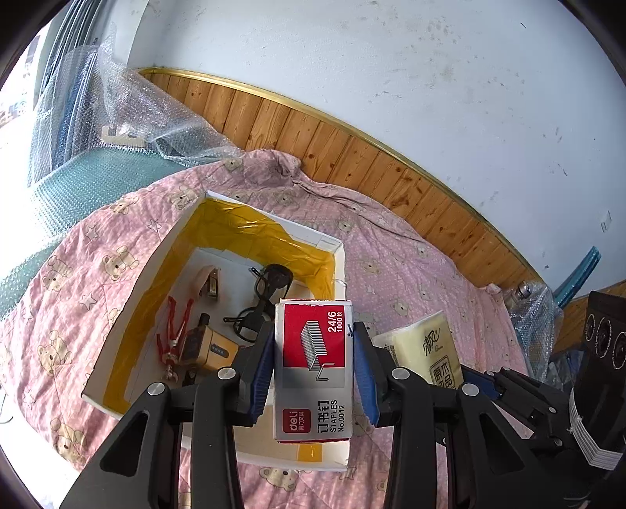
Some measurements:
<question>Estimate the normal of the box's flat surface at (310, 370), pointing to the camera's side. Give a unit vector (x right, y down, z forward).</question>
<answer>x=0.10, y=-0.38, z=-0.92</answer>
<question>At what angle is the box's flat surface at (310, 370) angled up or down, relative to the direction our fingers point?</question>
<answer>Up by 35 deg.</answer>
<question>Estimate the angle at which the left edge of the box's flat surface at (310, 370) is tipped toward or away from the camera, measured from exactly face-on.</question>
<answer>Toward the camera by 5 deg.</answer>
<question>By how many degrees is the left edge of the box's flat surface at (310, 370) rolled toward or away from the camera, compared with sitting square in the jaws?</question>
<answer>Toward the camera by 5 deg.</answer>
